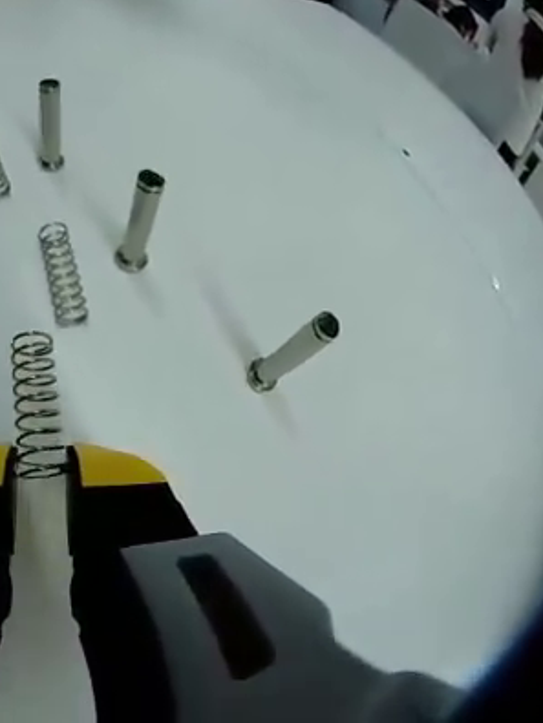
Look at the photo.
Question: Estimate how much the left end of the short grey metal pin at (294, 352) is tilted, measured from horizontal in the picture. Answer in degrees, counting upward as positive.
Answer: -36

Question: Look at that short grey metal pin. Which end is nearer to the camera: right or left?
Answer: the right end

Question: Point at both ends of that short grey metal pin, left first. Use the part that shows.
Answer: (249, 383) and (337, 319)

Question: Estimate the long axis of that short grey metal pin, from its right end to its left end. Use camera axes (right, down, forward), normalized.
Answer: x=-0.51, y=0.33, z=0.79

